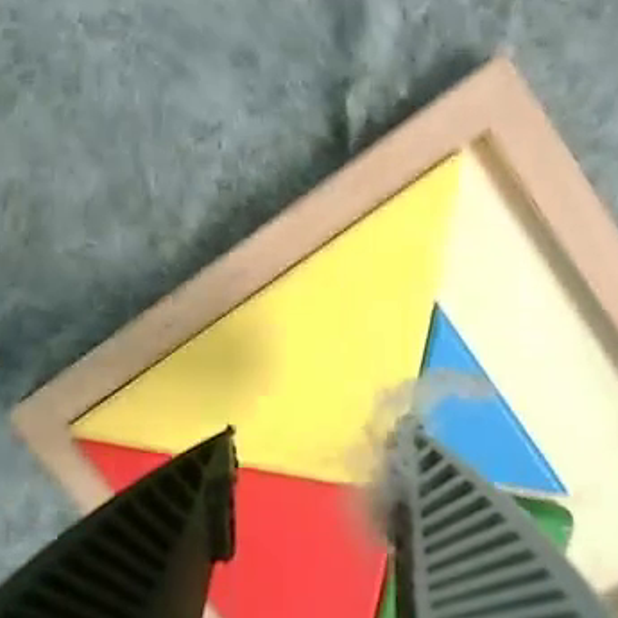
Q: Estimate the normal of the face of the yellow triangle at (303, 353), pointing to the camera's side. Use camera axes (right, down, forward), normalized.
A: (-0.05, 0.21, -0.98)
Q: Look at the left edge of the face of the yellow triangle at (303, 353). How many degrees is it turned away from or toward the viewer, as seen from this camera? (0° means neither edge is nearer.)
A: 3° away from the viewer
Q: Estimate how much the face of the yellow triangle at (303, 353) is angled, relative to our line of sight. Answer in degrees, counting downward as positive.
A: 15
